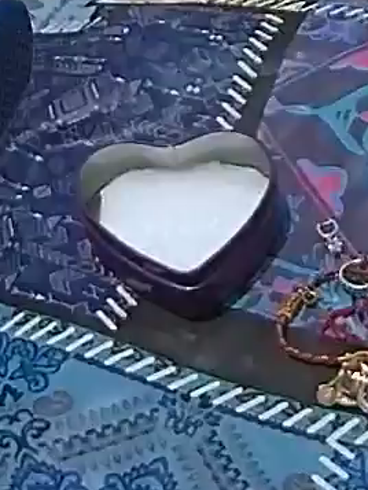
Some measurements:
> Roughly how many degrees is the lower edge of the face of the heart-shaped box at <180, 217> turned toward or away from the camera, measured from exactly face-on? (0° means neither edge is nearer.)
Toward by 47 deg
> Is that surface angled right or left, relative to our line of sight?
Left
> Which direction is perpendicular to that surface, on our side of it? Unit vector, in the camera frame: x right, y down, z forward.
[-0.25, -0.68, -0.68]
